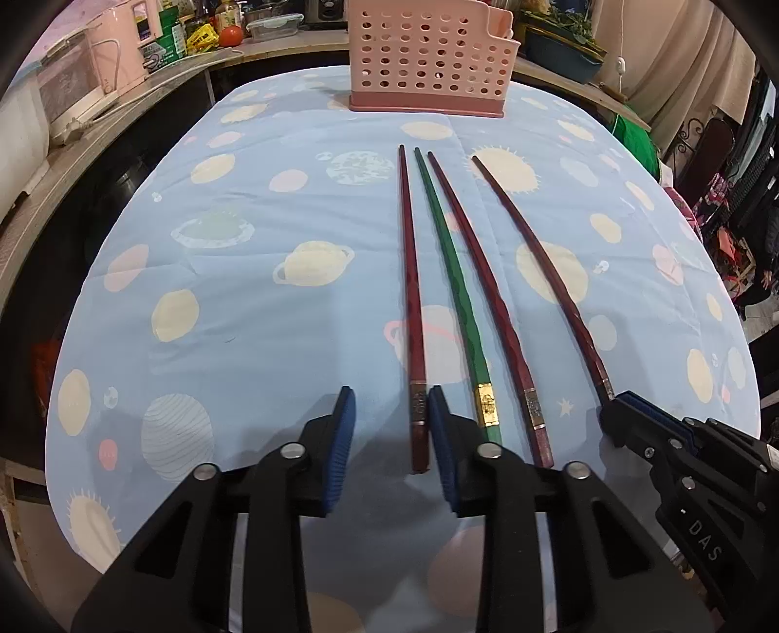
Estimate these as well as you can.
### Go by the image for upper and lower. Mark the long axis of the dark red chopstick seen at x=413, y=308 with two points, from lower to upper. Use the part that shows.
x=420, y=472 and x=401, y=144

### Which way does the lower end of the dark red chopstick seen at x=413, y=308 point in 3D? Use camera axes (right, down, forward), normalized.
(0.01, 0.88, -0.48)

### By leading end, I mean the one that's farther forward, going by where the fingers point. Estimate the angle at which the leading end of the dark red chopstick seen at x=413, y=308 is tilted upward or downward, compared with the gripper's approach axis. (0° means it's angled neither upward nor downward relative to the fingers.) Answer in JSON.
{"direction": "up", "degrees": 46}

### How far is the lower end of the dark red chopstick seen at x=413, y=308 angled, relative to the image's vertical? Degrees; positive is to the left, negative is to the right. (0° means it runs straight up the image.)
-3

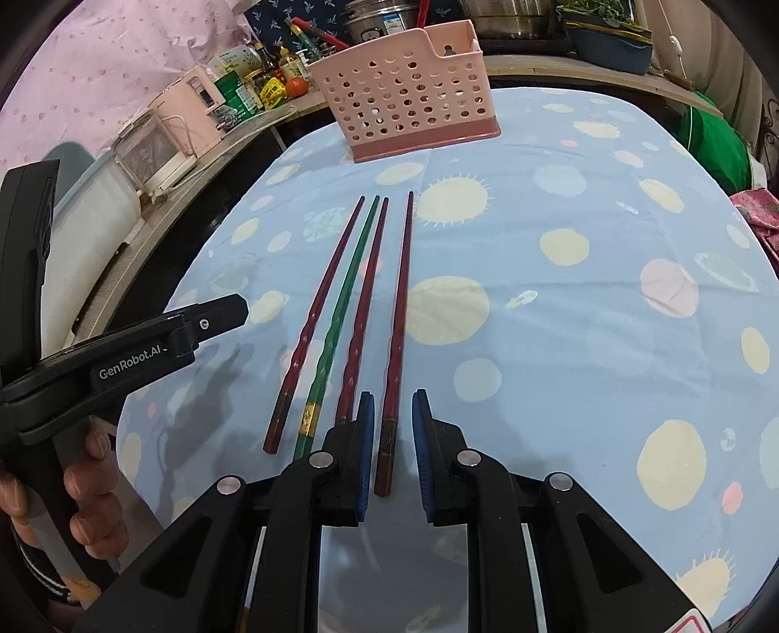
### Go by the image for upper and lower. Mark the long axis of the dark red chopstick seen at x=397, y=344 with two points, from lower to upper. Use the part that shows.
x=381, y=496 and x=411, y=192

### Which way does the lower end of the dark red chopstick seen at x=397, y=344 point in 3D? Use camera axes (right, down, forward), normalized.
(-0.10, 0.83, -0.56)

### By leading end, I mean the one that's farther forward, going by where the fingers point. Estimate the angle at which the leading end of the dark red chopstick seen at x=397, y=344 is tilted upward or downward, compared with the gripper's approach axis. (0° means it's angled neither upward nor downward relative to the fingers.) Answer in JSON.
{"direction": "up", "degrees": 43}

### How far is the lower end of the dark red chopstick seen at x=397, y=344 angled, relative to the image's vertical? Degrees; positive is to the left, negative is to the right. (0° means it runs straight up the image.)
6

